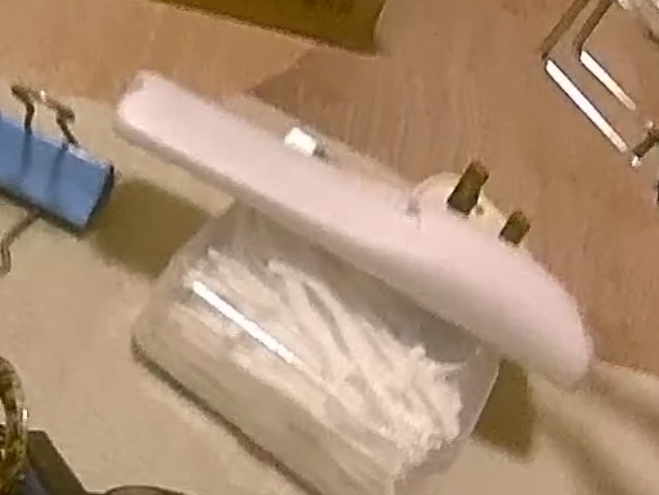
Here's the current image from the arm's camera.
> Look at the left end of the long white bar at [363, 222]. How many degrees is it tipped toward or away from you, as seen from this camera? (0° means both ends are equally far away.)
7° toward
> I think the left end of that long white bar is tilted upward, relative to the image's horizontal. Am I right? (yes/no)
Yes
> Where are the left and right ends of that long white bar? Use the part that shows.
[122, 95] and [594, 358]
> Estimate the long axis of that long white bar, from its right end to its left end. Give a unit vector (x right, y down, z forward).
[-0.88, -0.47, -0.09]
